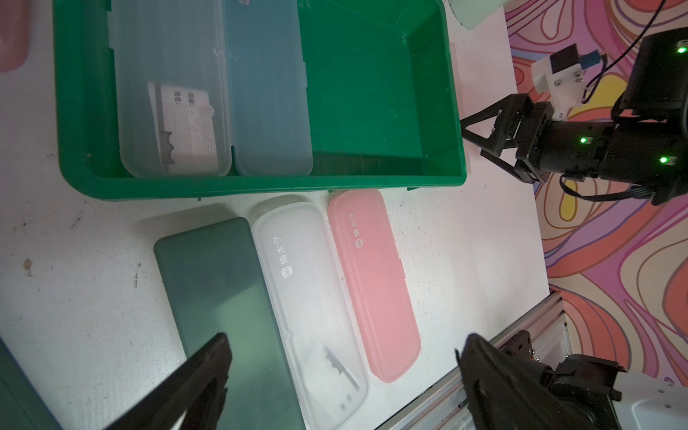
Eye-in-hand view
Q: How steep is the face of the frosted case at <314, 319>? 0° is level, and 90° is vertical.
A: 1°
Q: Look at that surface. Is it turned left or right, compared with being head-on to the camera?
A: right
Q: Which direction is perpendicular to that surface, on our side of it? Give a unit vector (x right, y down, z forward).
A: x=0.53, y=-0.09, z=-0.84
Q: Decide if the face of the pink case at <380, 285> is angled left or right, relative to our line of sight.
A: right
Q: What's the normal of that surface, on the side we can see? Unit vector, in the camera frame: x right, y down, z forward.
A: x=0.49, y=-0.09, z=-0.87
